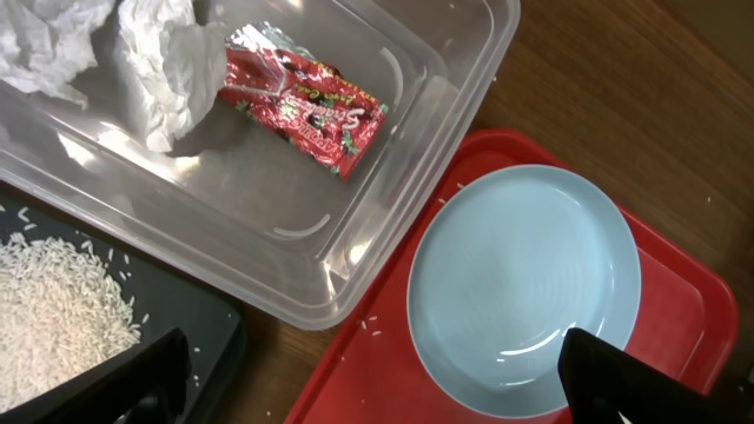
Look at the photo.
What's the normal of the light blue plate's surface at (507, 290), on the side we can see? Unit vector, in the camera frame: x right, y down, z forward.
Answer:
[0.18, 0.05, -0.98]
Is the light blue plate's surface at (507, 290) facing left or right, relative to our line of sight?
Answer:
Right.
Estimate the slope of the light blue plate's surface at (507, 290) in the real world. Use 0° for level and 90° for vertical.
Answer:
1°.
